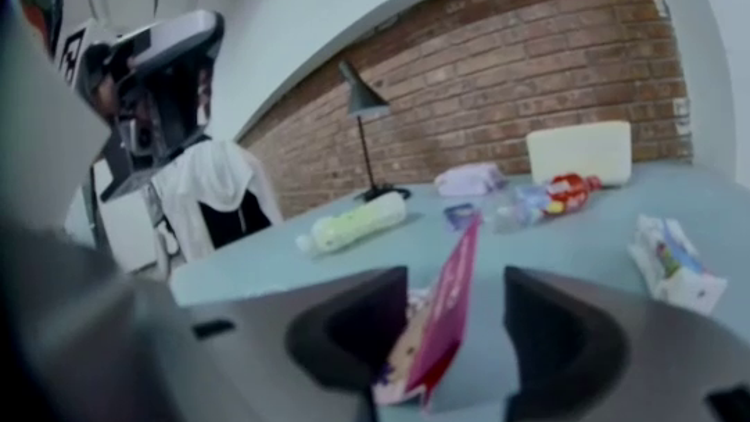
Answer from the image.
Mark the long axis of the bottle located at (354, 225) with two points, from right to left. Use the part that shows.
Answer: (405, 202) and (299, 248)
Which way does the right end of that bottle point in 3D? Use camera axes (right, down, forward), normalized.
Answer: [0.88, -0.38, 0.27]
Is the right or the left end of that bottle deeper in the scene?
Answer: The right end.
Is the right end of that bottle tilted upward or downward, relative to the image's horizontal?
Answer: Upward.
